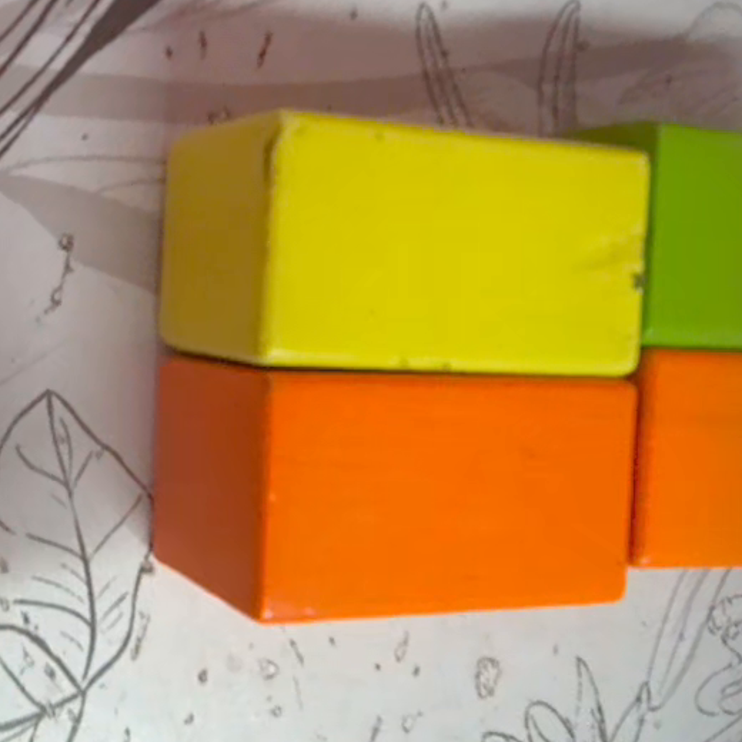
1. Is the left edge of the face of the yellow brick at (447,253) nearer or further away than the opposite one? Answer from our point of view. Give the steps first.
Normal (right, down, forward): (0.61, 0.10, -0.79)
Result: nearer
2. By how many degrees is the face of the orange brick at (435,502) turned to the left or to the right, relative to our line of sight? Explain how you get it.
Normal (right, down, forward): (0.61, 0.08, -0.79)
Result: 41° to the right
